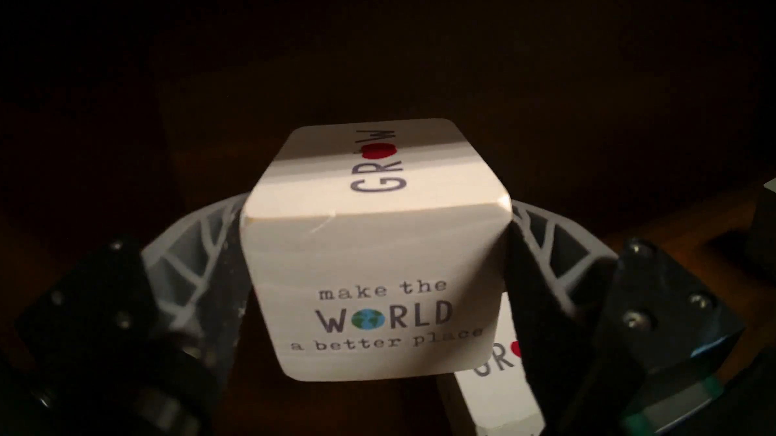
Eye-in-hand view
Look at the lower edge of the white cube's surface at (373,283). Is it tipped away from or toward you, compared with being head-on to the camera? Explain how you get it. Normal (right, down, forward): [0.07, 0.57, -0.82]
Result: Away.
